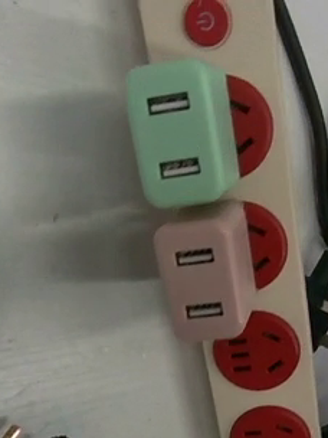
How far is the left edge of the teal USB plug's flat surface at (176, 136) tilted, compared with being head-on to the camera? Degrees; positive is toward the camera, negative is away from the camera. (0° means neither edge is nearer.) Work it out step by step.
Normal (right, down, forward): (-0.16, 0.22, -0.96)
Result: -8
